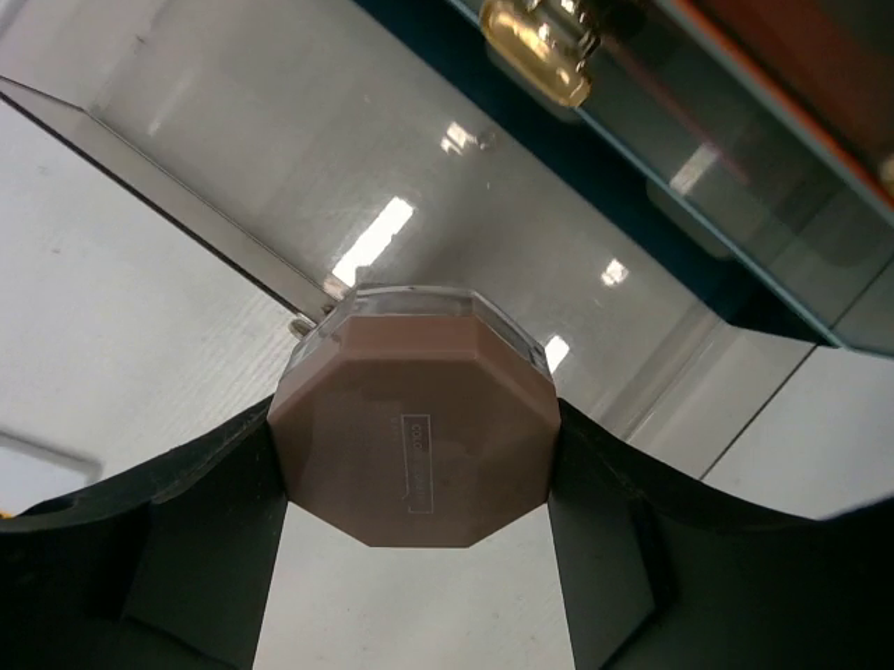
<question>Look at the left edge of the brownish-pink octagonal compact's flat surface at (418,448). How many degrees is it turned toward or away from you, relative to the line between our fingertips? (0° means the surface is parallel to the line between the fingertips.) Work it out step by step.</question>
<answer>Normal (right, down, forward): x=0.00, y=0.53, z=-0.85
Line between the fingertips: x=1.00, y=0.00, z=0.01
Result: 0°</answer>
